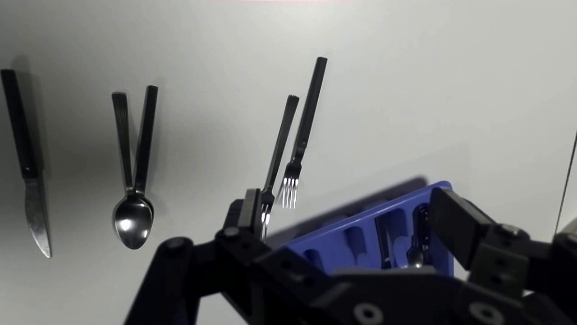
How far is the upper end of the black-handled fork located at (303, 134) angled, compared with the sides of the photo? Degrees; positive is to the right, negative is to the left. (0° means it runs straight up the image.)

15

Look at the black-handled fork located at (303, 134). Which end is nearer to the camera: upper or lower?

The upper end

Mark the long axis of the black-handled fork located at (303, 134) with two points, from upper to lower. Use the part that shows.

(323, 57) and (284, 207)

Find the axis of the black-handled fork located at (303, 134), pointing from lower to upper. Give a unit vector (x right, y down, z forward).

x=0.23, y=-0.91, z=-0.33

